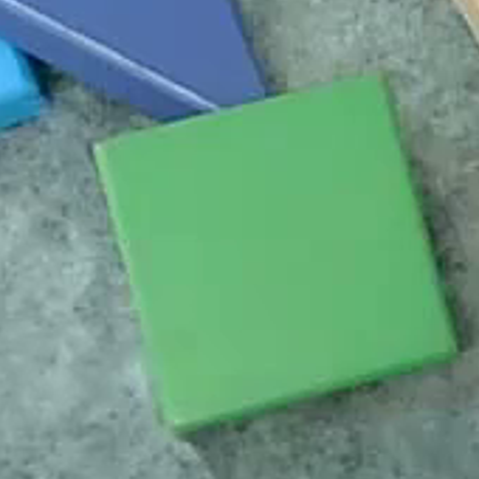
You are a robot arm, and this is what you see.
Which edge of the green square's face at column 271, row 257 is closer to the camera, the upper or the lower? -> the lower edge
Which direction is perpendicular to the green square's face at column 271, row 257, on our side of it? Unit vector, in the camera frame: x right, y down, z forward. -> x=-0.10, y=-0.22, z=-0.97
